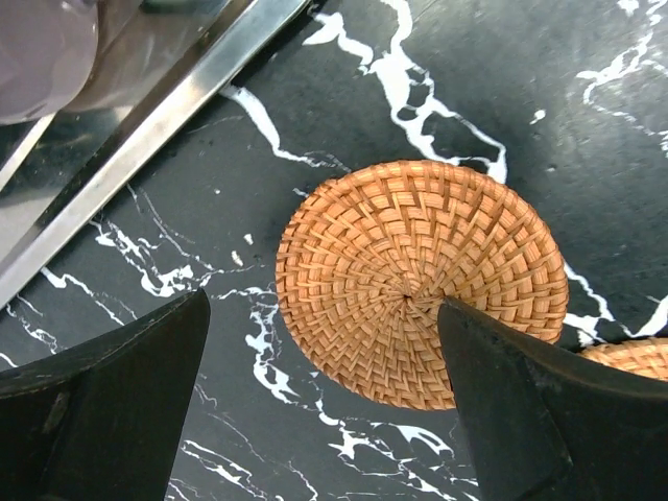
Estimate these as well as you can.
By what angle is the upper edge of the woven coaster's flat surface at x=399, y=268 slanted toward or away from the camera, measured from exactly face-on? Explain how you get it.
Normal (right, down, forward): [-0.24, 0.48, -0.84]
Result: 31° toward
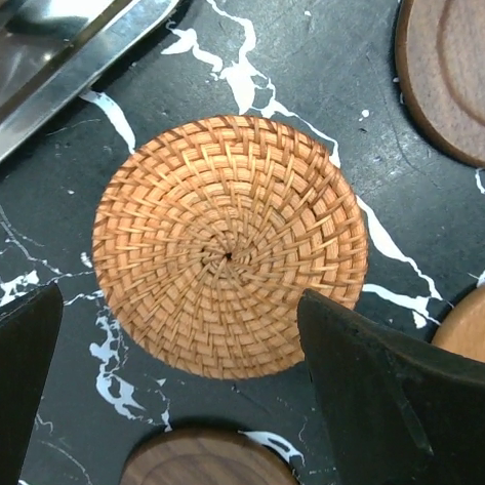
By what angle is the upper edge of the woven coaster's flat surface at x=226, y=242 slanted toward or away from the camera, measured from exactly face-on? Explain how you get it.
Normal (right, down, forward): [-0.01, 0.24, -0.97]
Result: 14° toward
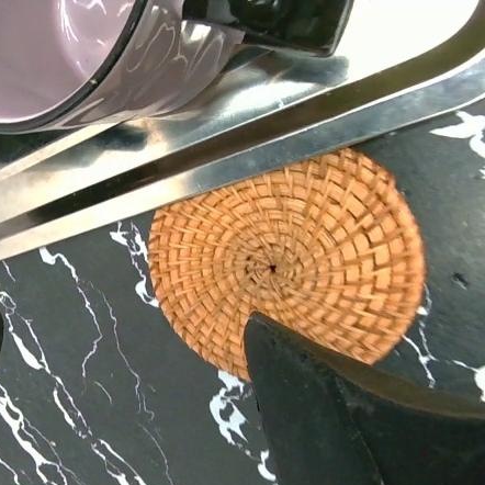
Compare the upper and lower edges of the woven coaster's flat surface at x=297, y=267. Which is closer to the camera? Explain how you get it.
Normal (right, down, forward): [-0.22, 0.24, -0.95]
Result: Upper
